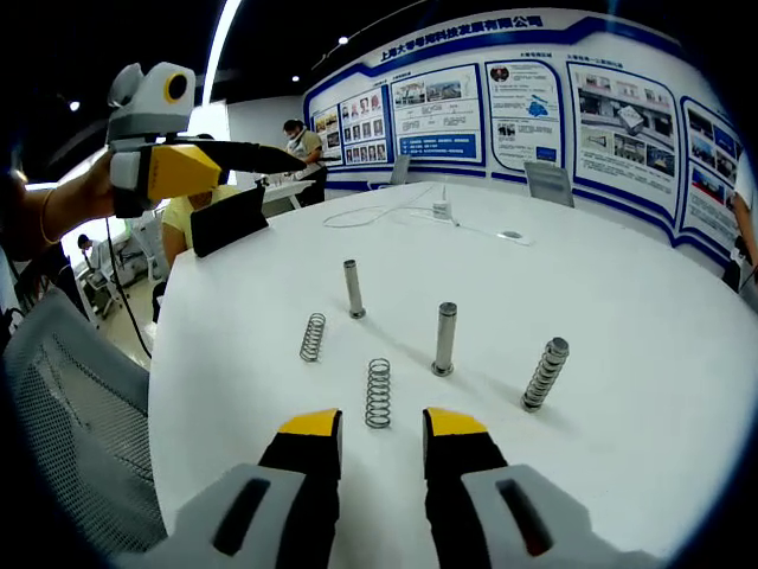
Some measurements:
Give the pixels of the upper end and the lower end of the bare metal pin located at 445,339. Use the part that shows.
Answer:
449,302 and 441,376
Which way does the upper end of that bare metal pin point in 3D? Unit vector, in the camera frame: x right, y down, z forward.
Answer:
x=-0.08, y=-0.87, z=-0.49
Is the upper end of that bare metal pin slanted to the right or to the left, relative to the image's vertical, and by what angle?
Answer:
6° to the right
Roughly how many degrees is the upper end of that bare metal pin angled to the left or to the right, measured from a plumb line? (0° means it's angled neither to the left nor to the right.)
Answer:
0°
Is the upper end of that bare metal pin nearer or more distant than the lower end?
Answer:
Nearer
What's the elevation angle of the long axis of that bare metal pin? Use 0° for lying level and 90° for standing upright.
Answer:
90°
